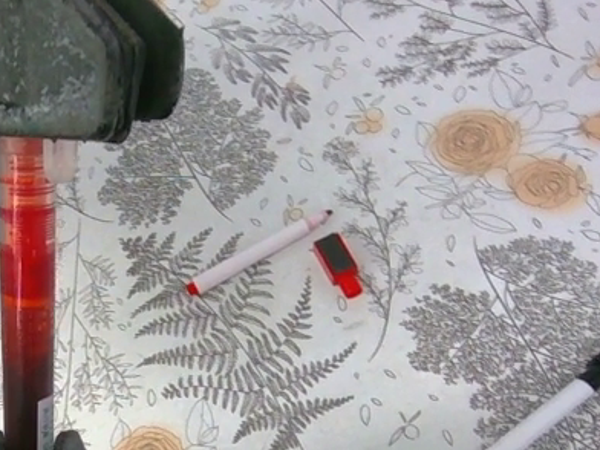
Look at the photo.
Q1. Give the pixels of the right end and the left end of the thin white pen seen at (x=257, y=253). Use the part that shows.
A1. (x=331, y=212) and (x=187, y=290)

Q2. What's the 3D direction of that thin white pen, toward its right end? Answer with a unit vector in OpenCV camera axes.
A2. (0.85, -0.46, 0.26)

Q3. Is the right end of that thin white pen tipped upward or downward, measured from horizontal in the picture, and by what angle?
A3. 29 degrees up

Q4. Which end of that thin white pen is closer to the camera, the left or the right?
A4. Left

